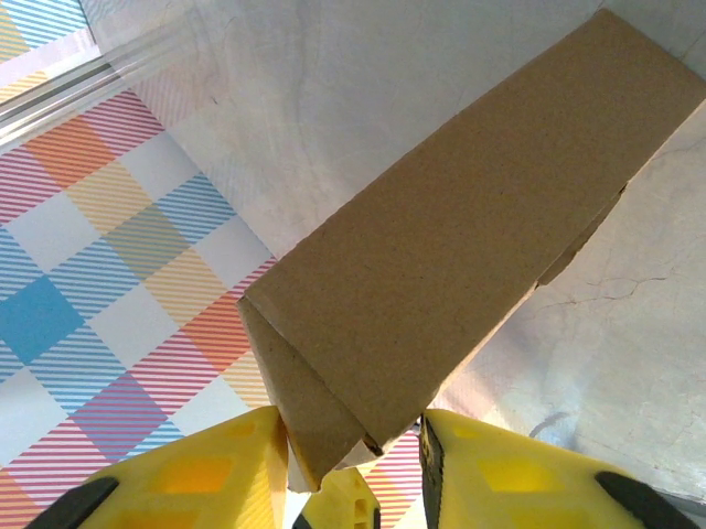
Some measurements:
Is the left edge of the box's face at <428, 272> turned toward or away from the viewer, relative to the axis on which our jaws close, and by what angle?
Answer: Toward by 1 degree.
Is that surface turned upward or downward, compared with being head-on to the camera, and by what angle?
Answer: Up by 22 degrees.
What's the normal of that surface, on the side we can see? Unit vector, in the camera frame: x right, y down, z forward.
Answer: [0.02, -0.39, -0.92]
